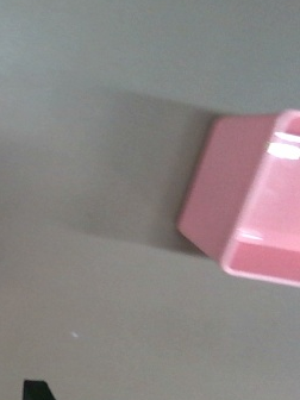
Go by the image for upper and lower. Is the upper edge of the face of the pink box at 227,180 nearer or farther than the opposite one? farther
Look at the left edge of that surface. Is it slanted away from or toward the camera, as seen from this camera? away
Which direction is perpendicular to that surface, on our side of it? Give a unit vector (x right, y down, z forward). x=-0.88, y=-0.20, z=-0.43
